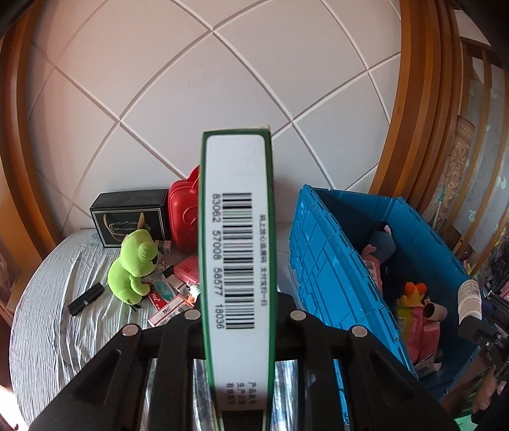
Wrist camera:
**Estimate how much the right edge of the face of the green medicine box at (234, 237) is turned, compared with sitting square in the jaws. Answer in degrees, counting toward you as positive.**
0

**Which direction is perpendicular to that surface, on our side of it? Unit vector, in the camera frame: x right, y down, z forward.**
(0.07, -0.15, -0.99)

